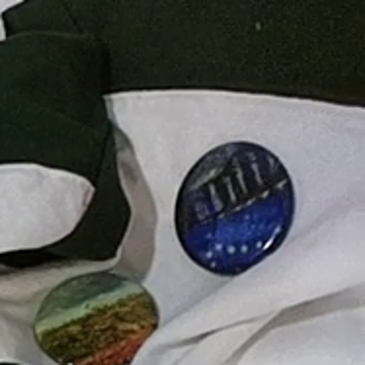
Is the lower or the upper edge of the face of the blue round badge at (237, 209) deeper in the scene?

upper

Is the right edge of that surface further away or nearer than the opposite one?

nearer

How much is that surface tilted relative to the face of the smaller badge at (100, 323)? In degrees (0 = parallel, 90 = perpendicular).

40°

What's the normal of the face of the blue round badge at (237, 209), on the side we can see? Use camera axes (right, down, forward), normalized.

x=-0.48, y=-0.31, z=-0.82

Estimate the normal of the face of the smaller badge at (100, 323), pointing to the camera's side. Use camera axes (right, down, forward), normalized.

x=0.05, y=-0.73, z=-0.68

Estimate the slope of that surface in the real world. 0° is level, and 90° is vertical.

50°

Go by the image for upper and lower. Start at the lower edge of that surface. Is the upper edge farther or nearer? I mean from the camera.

farther

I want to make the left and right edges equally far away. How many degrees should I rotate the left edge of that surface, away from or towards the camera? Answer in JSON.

{"turn": "none", "degrees": 0}

